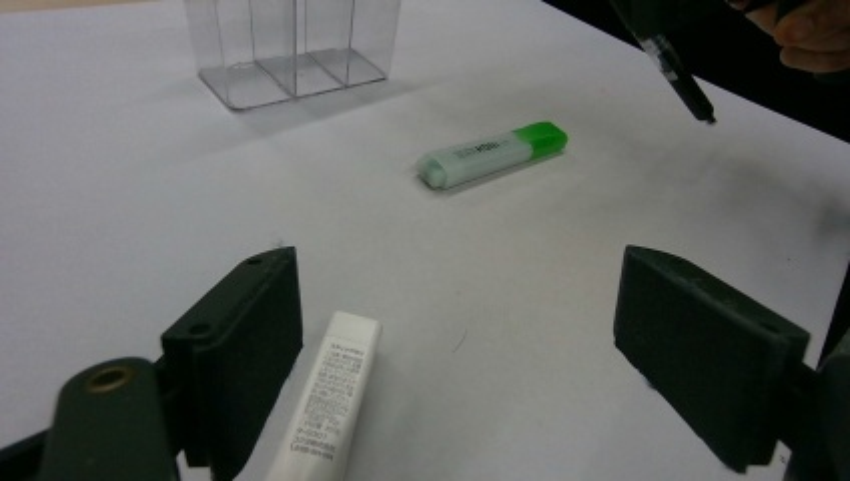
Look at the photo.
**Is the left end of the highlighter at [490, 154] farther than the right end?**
No

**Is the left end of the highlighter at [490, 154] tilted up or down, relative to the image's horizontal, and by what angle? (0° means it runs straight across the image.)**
Down by 16°

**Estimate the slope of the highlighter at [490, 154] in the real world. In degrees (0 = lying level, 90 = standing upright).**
1°

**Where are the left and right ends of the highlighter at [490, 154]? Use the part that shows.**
[418, 175] and [565, 133]

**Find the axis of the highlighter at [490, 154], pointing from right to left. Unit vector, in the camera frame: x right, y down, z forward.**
[-0.79, 0.31, -0.53]

